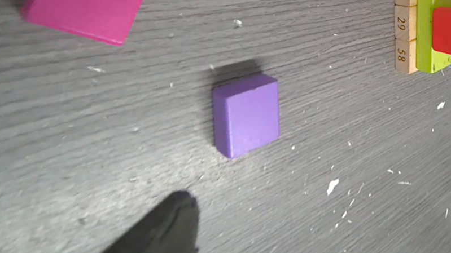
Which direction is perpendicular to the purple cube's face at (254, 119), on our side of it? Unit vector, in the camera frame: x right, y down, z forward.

[0.46, 0.33, -0.82]

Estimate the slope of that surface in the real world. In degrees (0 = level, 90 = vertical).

1 deg.

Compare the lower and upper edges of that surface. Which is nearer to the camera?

Upper.

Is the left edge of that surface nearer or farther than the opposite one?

Nearer.

